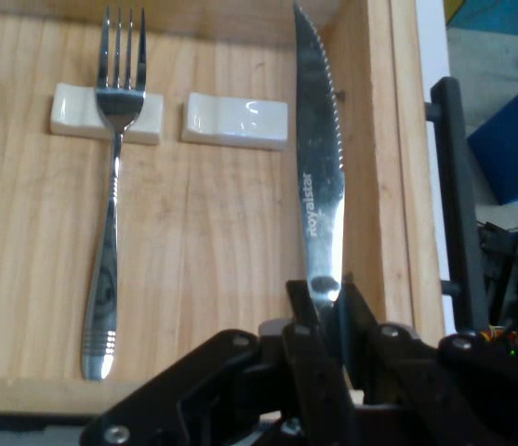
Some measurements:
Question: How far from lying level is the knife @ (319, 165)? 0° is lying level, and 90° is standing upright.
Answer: 1 degree

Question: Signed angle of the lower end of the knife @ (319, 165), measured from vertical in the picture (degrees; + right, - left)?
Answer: 4

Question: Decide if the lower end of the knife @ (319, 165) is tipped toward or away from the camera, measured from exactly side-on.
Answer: toward

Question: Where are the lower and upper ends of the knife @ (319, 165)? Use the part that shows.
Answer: (329, 319) and (309, 2)

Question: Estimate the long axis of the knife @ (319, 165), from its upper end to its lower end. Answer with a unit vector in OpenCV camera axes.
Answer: x=0.03, y=0.96, z=-0.28

